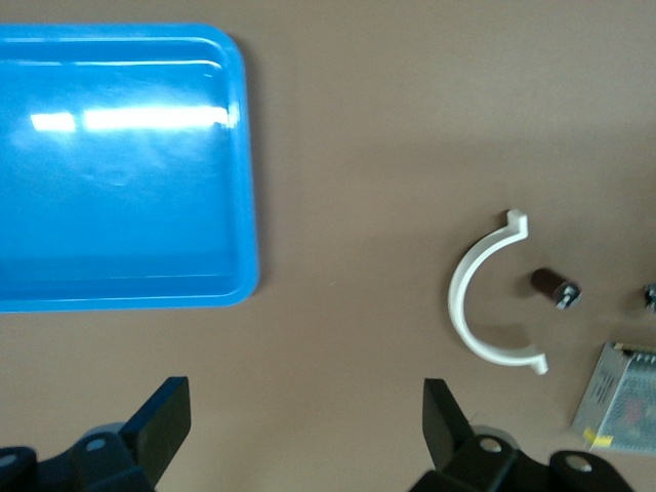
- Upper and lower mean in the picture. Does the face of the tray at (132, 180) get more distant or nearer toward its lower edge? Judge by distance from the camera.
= more distant
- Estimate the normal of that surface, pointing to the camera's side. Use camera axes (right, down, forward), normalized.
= [0.04, 0.28, -0.96]
